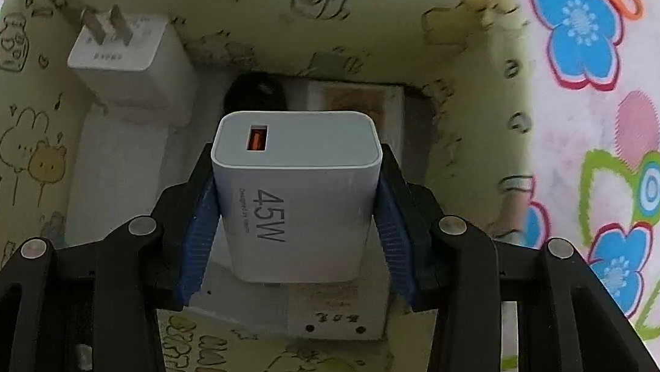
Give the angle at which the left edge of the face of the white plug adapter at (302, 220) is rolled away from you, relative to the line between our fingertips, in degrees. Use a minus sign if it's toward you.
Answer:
1
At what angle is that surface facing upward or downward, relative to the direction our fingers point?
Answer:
12° down.
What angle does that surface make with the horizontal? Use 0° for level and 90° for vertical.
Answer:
44°.
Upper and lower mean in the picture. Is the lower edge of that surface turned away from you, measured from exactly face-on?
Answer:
Yes.
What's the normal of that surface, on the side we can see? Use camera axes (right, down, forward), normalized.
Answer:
x=0.05, y=0.72, z=-0.69
